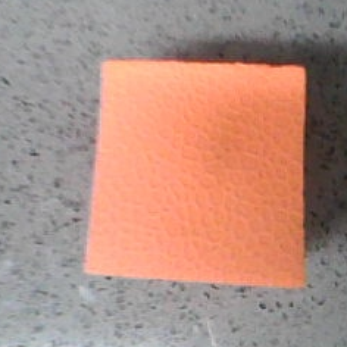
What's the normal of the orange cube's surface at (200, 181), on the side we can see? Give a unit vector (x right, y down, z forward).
x=-0.08, y=-0.06, z=-0.99
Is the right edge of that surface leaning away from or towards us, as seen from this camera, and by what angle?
3° towards.
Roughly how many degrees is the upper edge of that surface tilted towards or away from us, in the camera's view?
3° away.
